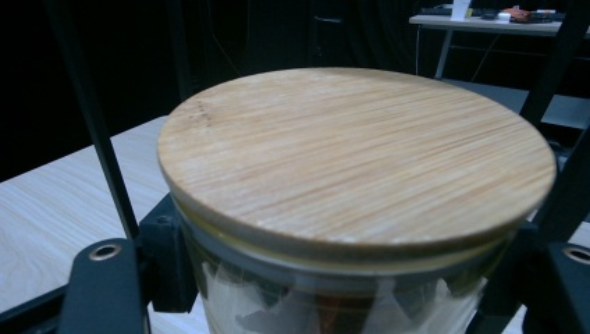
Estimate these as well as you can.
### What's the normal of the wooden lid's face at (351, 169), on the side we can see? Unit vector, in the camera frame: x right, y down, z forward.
x=0.02, y=-0.81, z=-0.59

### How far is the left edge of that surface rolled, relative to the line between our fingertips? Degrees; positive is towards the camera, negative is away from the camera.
0

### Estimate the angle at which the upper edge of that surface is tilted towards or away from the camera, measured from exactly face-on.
Away by 54°.

